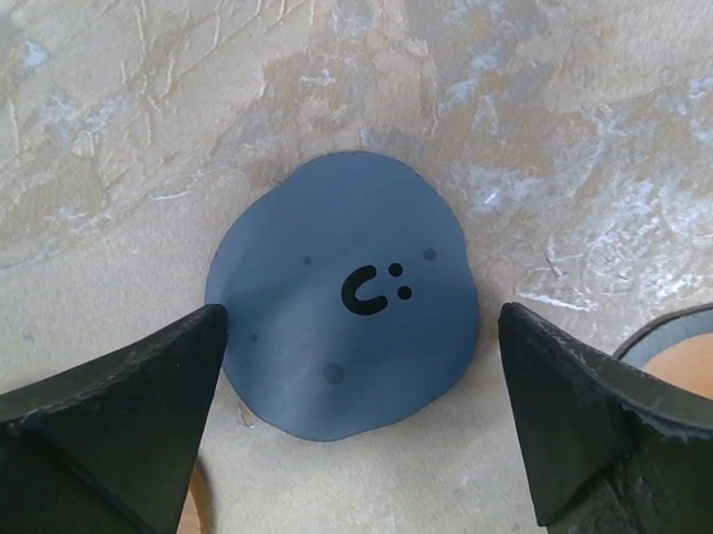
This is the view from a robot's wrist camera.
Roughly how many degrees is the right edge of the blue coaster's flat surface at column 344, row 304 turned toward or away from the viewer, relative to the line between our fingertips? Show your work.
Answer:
Normal (right, down, forward): (-0.08, 0.14, -0.99)
Line between the fingertips: (1.00, 0.00, -0.05)
Result: 2 degrees toward
